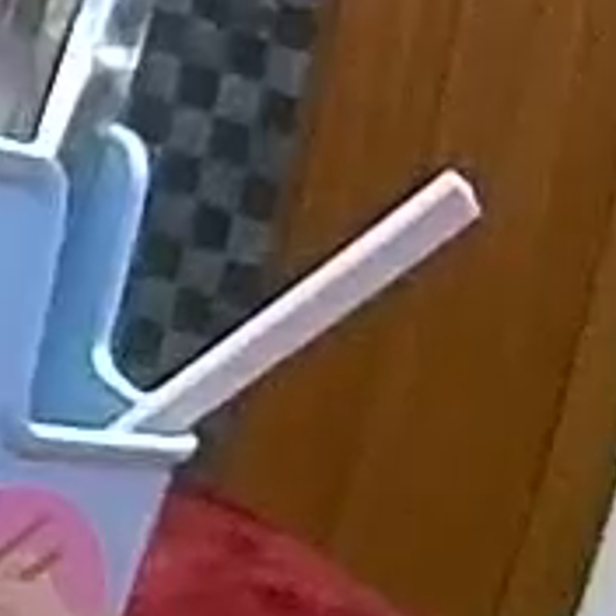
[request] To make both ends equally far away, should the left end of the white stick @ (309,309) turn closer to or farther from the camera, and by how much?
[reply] turn it closer to the camera by 1 degree
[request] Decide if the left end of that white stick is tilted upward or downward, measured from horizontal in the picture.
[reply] down
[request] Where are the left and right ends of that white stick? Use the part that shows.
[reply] (142,431) and (471,185)
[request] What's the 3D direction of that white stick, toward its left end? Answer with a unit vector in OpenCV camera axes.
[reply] [-0.83, 0.56, 0.02]
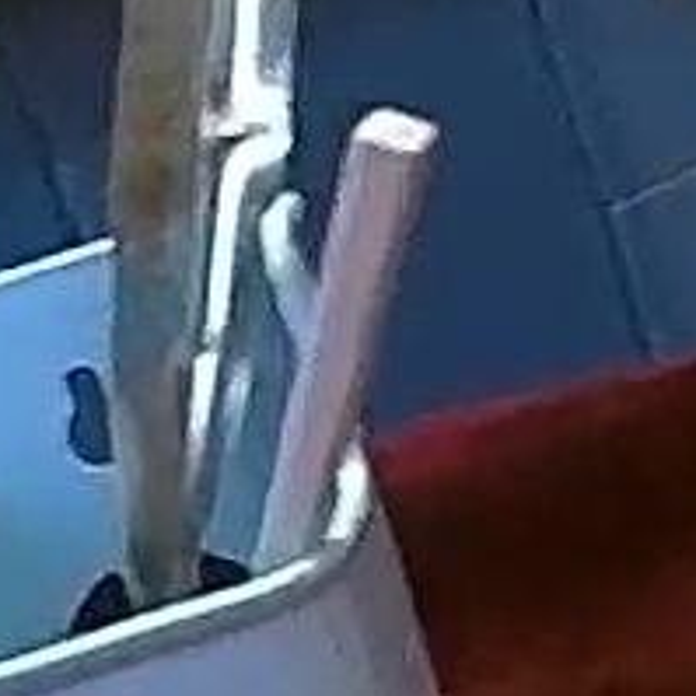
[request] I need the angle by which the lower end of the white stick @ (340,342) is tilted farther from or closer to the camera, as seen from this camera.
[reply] farther by 38 degrees
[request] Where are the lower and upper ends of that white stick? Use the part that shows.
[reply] (279,577) and (403,110)
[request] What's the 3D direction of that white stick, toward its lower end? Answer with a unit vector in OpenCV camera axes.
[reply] [-0.20, 0.77, 0.61]
